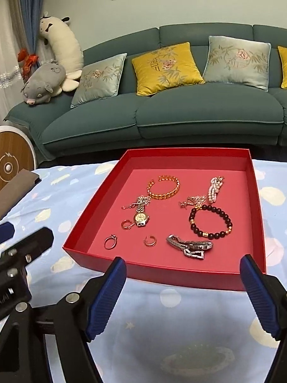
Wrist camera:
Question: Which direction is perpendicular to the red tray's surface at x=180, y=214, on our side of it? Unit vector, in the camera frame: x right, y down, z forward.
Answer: (-0.24, -0.75, -0.62)

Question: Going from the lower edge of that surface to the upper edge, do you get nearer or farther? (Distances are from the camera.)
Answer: farther

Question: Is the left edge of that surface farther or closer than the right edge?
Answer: farther

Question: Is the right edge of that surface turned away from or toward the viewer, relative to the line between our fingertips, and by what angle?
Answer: toward by 6 degrees

